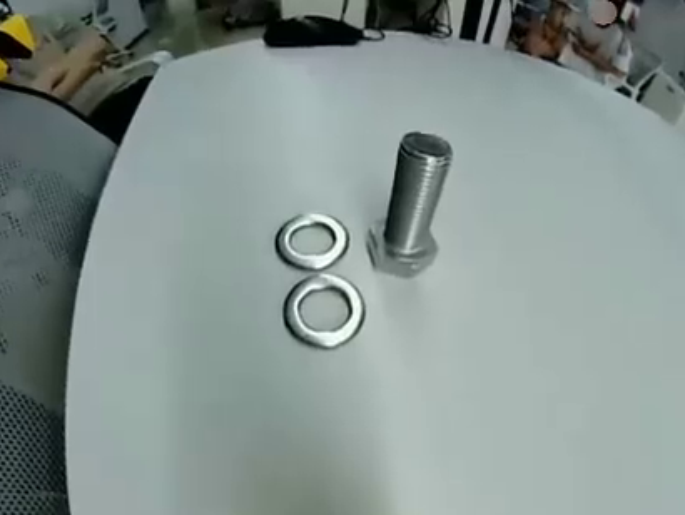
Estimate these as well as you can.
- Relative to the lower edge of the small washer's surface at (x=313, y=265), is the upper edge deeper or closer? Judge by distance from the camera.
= deeper
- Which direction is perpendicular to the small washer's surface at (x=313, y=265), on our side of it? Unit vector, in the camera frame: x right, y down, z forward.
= [0.02, -0.61, -0.79]
